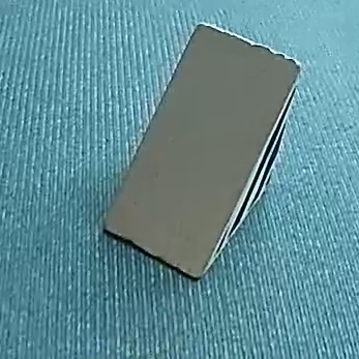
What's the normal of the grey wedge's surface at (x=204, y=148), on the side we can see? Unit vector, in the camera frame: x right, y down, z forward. x=-0.36, y=-0.12, z=-0.93
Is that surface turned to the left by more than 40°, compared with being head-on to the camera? No.
